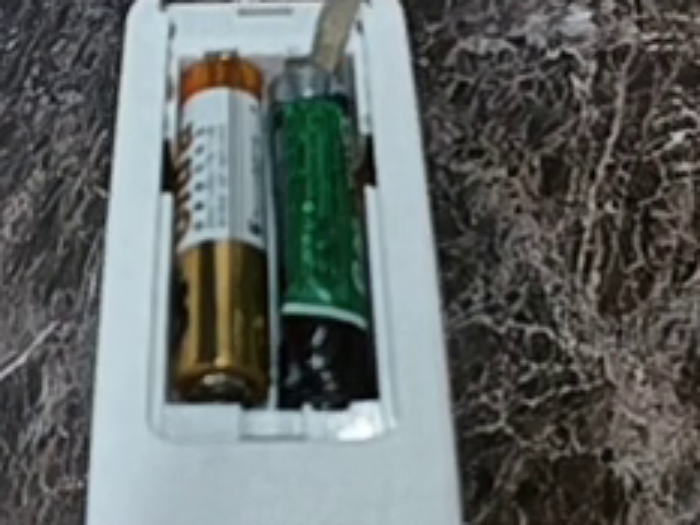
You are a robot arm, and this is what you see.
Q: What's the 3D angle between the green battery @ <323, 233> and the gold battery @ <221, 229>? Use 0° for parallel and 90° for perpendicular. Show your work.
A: Ends: lower <329, 407>; upper <316, 60>
Axis, upper to lower (right, down, forward): x=0.05, y=0.86, z=-0.51
Other ends: upper <222, 55>; lower <220, 403>
Other axis, lower to upper: x=-0.06, y=-0.86, z=0.51
Result: 1°
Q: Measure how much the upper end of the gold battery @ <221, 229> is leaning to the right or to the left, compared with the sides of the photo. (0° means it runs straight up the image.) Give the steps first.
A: Ends: upper <222, 55>; lower <220, 403>
Result: 0°
